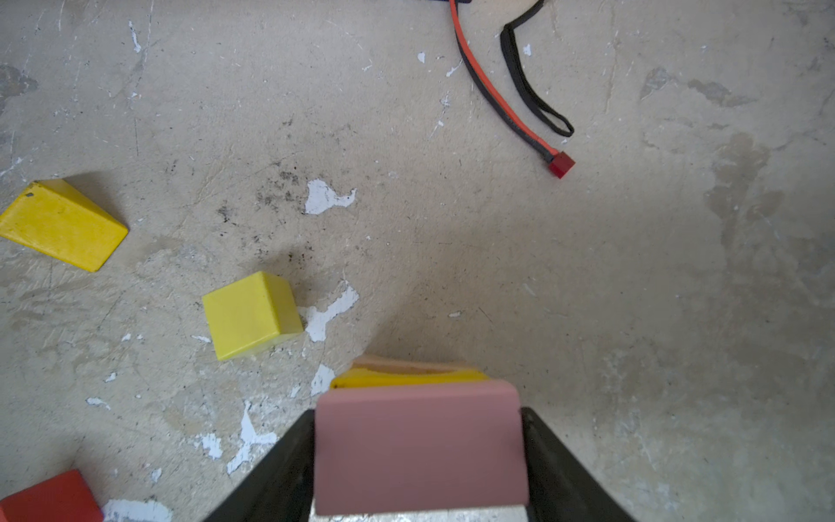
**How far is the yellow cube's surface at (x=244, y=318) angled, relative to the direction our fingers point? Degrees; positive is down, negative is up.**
-37

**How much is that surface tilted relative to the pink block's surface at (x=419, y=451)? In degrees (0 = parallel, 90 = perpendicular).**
3°

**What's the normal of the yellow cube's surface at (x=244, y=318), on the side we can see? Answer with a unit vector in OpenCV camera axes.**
(0.00, -0.17, -0.99)

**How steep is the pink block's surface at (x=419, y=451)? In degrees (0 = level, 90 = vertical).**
2°

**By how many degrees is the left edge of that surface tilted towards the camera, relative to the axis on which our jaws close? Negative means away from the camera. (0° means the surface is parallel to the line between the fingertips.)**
2

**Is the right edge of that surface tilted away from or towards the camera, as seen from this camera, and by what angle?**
away from the camera by 3°

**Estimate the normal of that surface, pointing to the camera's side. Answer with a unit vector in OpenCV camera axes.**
(0.05, -0.21, -0.98)

